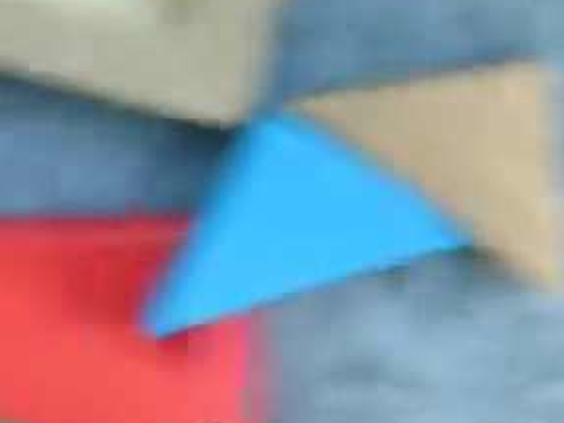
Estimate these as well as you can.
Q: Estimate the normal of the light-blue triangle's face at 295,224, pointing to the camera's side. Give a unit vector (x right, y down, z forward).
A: x=0.16, y=0.23, z=-0.96
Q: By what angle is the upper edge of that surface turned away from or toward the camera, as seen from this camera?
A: Toward by 14 degrees.
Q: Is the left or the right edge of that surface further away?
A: Right.
